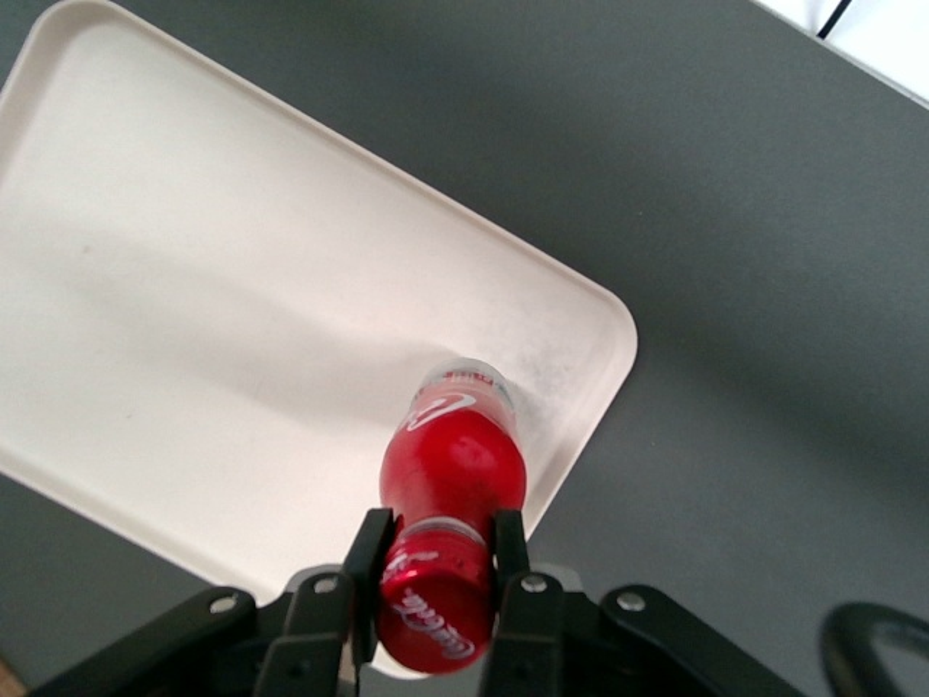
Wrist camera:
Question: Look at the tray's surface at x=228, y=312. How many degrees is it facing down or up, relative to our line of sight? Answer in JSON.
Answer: {"direction": "down", "degrees": 2}

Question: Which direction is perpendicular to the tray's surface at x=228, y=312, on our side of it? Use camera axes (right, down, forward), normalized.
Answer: (0.01, 0.10, -1.00)

